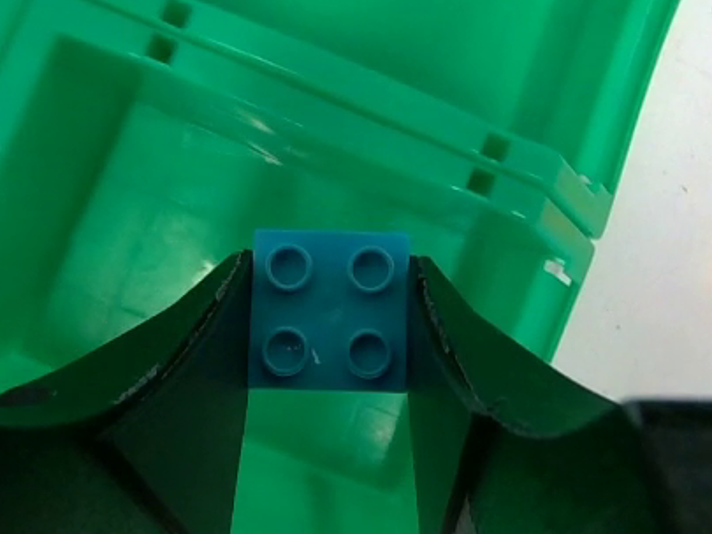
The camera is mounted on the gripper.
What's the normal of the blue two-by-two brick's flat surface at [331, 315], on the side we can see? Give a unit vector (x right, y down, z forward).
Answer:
x=0.01, y=-0.07, z=-1.00
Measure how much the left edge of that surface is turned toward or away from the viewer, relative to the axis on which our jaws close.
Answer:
1 degree toward the viewer
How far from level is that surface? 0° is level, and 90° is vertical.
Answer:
9 degrees
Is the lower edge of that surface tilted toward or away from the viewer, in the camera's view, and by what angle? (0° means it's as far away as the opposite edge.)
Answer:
0 degrees
